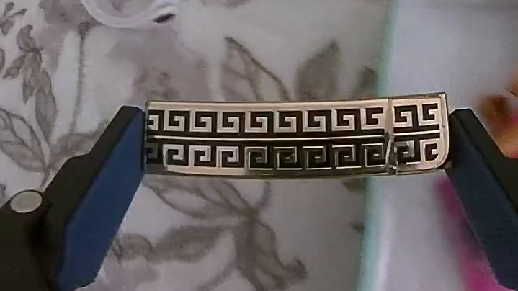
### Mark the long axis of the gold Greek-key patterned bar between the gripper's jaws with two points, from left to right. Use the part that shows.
145,138 and 449,131

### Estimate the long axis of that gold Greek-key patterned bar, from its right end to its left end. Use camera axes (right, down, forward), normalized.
[-0.98, 0.01, 0.18]

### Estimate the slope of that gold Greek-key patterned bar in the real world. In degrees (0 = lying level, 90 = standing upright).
4°

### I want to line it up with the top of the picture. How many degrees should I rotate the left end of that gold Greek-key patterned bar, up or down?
turn it 1° up

